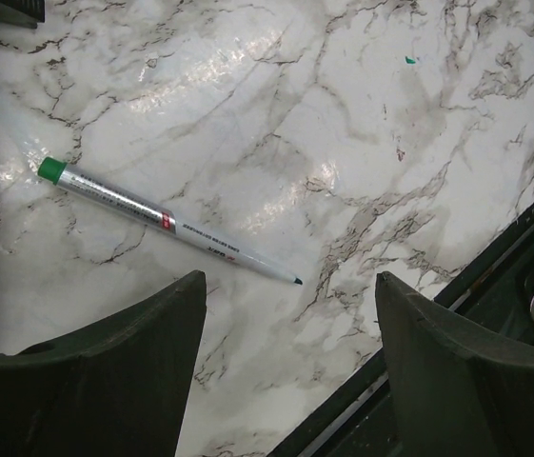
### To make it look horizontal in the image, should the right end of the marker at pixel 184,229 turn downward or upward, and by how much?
Turn it 24 deg up.

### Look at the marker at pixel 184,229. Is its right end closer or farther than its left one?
Farther.

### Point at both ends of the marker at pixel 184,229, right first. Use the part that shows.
302,282 and 40,165

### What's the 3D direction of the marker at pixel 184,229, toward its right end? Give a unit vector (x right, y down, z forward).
x=0.79, y=0.41, z=0.45

